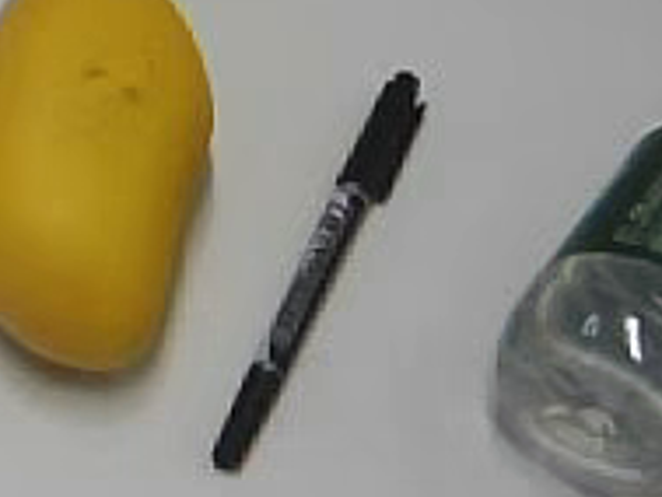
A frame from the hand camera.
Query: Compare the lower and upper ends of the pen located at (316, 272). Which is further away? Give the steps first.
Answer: Ends: upper (416, 75); lower (218, 466)
Axis, lower to upper (right, down, forward): x=0.36, y=-0.71, z=0.60
Result: the upper end
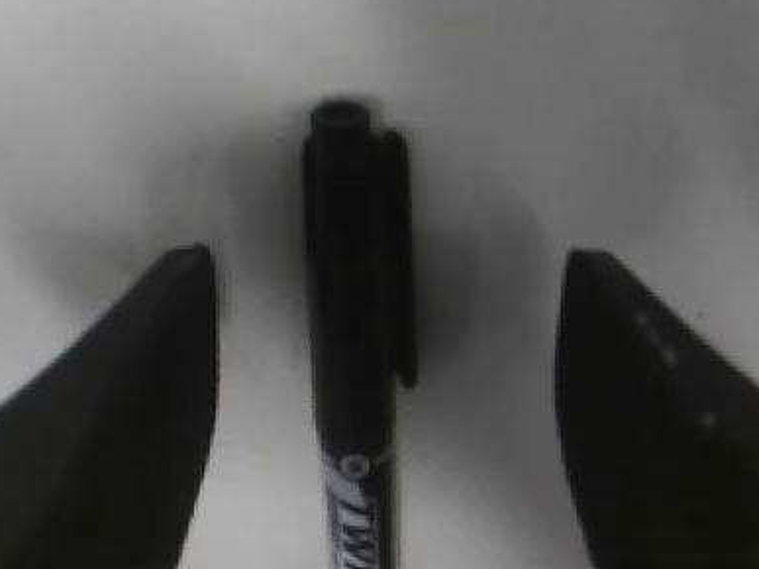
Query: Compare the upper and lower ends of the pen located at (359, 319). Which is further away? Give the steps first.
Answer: Ends: upper (356, 100); lower (361, 568)
Axis, lower to upper (right, down, forward): x=0.00, y=-0.83, z=-0.56
Result: the lower end
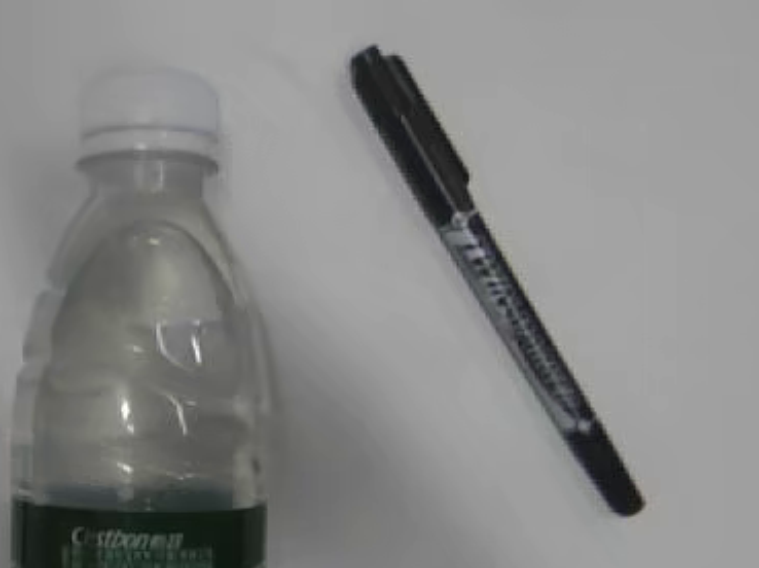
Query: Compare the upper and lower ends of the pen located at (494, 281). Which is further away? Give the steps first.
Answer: Ends: upper (361, 52); lower (630, 515)
Axis, lower to upper (right, down, forward): x=-0.51, y=-0.86, z=-0.08
Result: the lower end
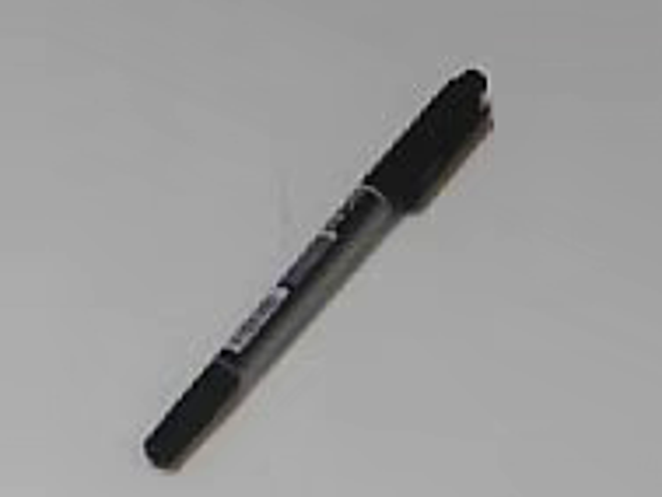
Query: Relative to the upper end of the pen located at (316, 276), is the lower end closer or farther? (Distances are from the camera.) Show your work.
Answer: Ends: lower (153, 464); upper (487, 80)
Axis, upper to lower (right, down, forward): x=-0.57, y=0.64, z=-0.52
Result: closer
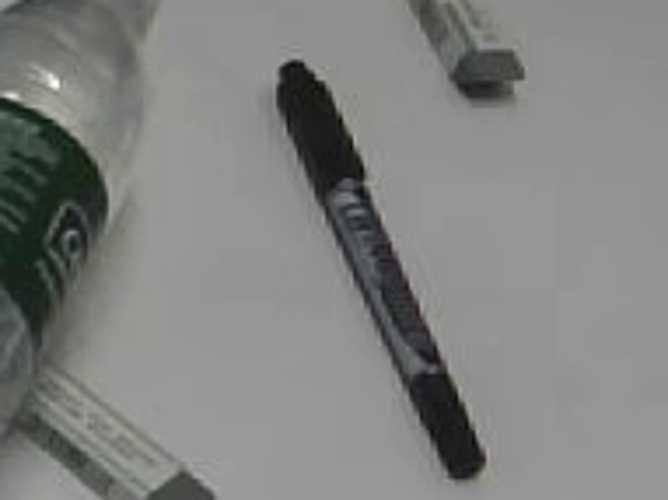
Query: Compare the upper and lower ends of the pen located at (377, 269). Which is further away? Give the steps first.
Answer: Ends: upper (287, 63); lower (470, 477)
Axis, lower to upper (right, down, forward): x=-0.32, y=-0.76, z=0.57
Result: the upper end
